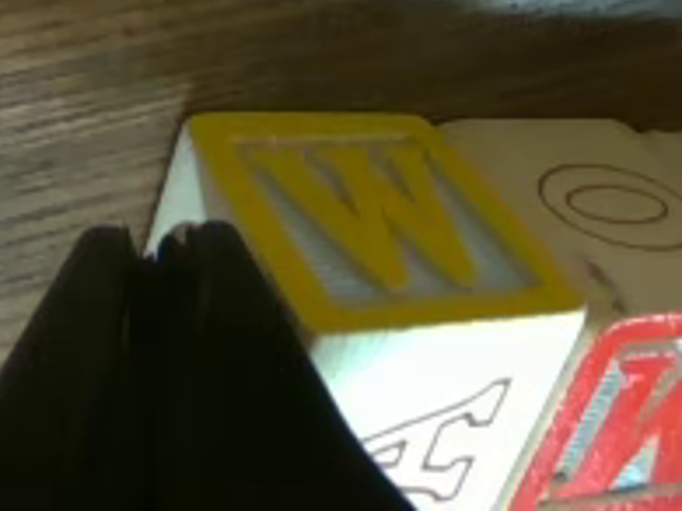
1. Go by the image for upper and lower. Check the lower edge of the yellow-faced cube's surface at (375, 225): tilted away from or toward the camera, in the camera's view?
toward the camera
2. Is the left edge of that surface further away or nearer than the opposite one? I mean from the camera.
nearer
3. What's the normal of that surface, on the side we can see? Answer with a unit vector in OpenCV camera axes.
x=0.27, y=-0.75, z=-0.60
